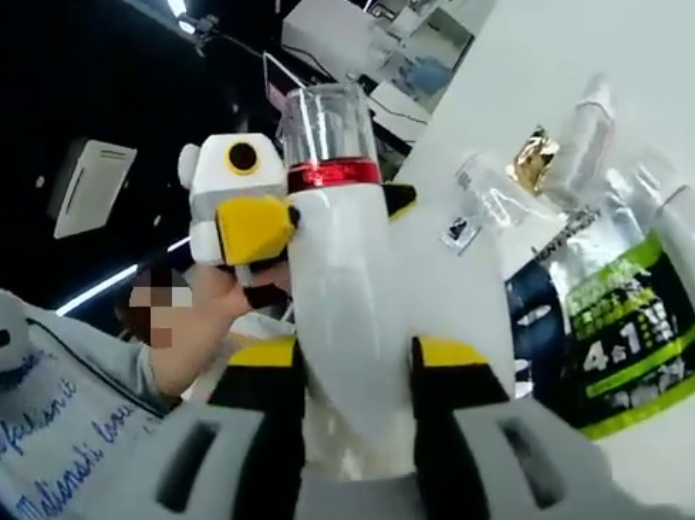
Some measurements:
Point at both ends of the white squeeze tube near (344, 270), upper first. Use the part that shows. (322, 85) and (373, 451)
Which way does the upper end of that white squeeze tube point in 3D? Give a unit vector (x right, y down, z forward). [-0.14, -0.99, 0.08]
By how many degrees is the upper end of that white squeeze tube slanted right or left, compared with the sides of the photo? 8° left
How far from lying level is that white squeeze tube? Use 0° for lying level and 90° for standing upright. 34°
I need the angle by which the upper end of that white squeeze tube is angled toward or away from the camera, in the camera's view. 4° away from the camera
